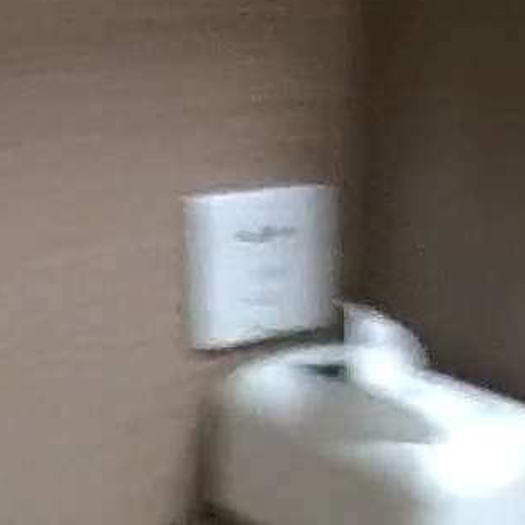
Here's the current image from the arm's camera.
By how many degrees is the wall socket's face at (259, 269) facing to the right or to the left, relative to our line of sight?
38 degrees right

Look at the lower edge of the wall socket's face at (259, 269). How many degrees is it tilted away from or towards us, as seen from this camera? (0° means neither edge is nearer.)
13 degrees away

